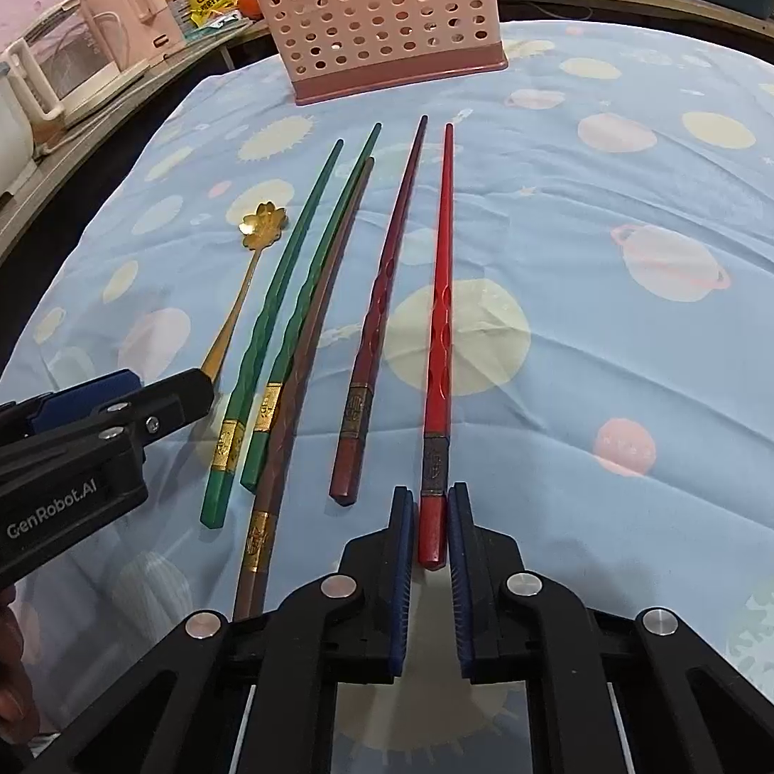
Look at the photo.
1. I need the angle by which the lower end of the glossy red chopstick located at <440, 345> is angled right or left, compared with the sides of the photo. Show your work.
Ends: lower <430, 569>; upper <449, 123>
Result: 2 deg left
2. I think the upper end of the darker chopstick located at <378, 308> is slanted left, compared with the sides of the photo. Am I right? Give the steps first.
Ends: upper <424, 115>; lower <341, 505>
Result: No
